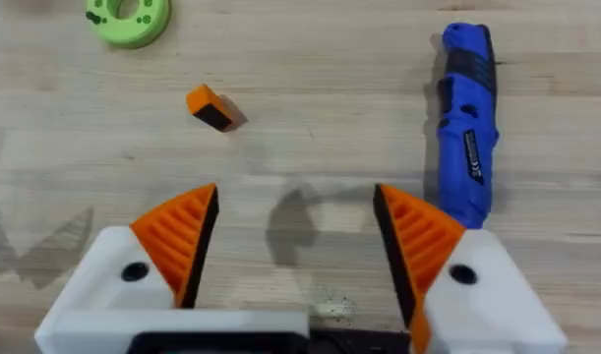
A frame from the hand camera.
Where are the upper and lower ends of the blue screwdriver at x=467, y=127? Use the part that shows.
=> x=472, y=21 and x=462, y=227
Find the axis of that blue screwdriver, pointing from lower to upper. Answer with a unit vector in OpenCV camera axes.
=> [0.10, -0.99, 0.11]
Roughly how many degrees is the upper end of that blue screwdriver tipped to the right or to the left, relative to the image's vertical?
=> To the right by 3°.
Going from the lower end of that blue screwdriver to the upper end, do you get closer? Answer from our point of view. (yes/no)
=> No.
